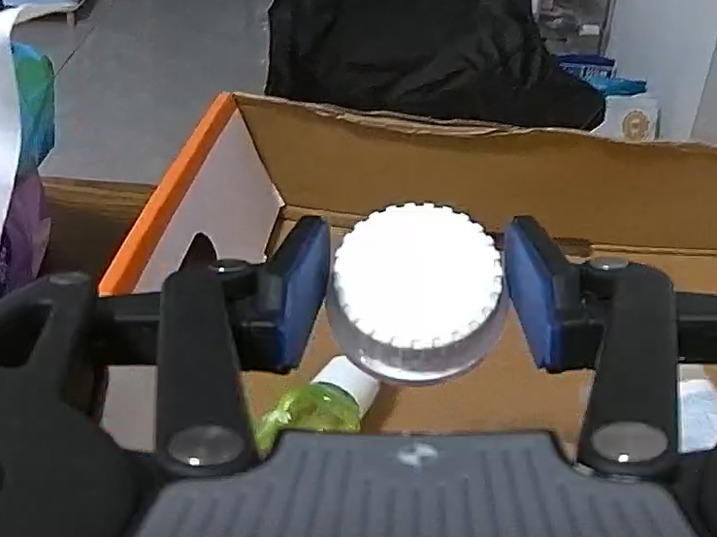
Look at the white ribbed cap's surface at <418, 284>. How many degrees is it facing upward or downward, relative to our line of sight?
24 degrees up

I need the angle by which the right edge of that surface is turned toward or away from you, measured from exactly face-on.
1 degree toward

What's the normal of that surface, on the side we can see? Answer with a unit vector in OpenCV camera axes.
x=-0.09, y=-0.43, z=-0.90

